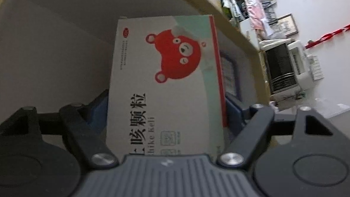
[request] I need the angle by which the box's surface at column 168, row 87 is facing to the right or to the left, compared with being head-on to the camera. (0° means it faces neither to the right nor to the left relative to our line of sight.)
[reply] To the right by 1 degree
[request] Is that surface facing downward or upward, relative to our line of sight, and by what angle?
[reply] Upward by 14 degrees
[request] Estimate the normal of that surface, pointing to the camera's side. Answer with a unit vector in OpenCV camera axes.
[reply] x=0.04, y=-0.20, z=-0.98
